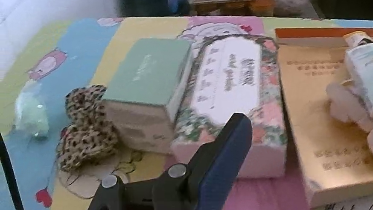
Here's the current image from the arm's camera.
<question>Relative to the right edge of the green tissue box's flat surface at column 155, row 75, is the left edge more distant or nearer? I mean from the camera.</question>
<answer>more distant</answer>
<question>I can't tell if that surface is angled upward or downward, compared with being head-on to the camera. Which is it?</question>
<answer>up</answer>
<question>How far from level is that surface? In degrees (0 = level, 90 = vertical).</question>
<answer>1°</answer>
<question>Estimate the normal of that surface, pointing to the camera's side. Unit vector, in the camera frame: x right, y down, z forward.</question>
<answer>x=-0.18, y=-0.69, z=-0.70</answer>
